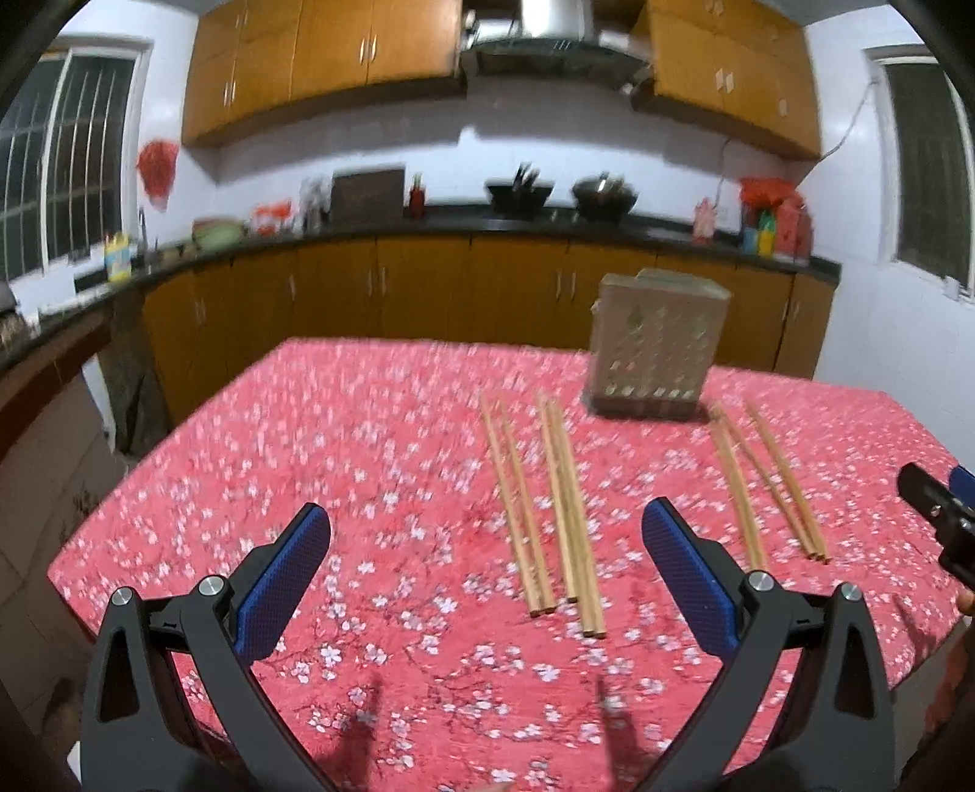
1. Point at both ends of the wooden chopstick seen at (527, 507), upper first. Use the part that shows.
(501, 401) and (551, 612)
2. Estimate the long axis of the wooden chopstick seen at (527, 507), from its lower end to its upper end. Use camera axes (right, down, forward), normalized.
x=-0.09, y=-0.48, z=0.87
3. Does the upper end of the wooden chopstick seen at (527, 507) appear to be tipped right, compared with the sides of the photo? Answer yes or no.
no
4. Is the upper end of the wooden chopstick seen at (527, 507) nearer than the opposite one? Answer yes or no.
no
